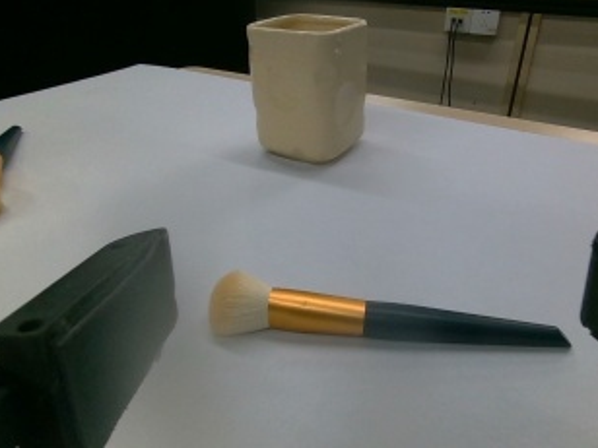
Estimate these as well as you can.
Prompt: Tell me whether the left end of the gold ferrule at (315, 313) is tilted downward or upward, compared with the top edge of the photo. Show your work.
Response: Ends: left (267, 305); right (363, 321)
Result: Upward.

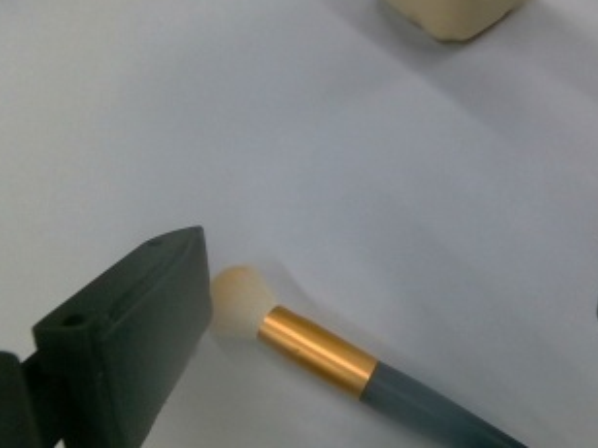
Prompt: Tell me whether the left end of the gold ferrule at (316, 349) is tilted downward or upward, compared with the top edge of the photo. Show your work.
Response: Ends: left (265, 319); right (367, 380)
Result: Upward.

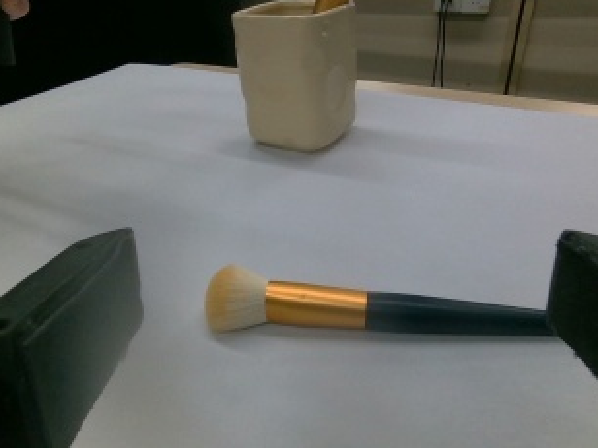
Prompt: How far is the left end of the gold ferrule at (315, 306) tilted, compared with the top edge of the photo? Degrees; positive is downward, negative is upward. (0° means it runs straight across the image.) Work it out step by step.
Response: Ends: left (265, 302); right (365, 309)
Result: -4

